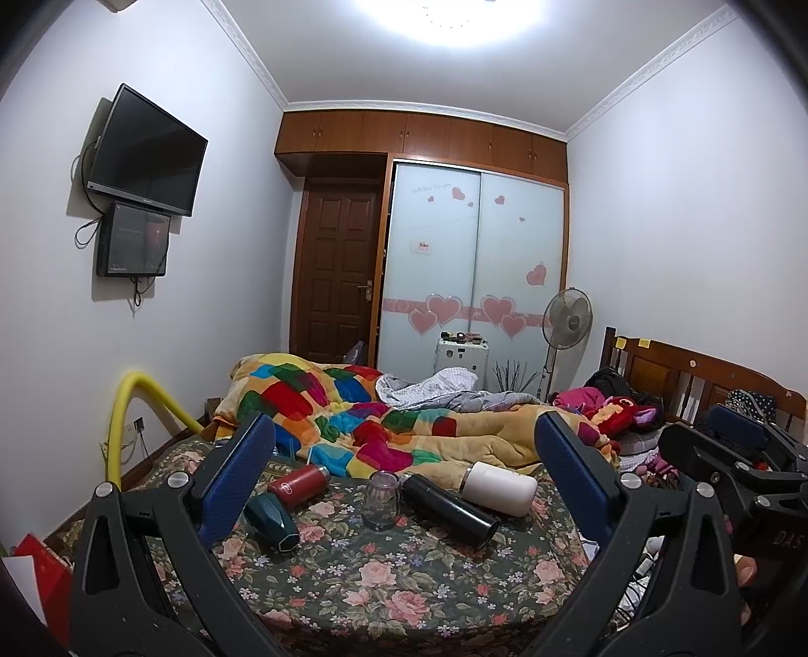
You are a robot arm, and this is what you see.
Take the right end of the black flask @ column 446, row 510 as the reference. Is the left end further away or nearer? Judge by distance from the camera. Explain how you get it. Ends: left column 401, row 479; right column 491, row 539
Axis, right to left (right, down, forward): x=-0.67, y=-0.20, z=0.71
Result: further away
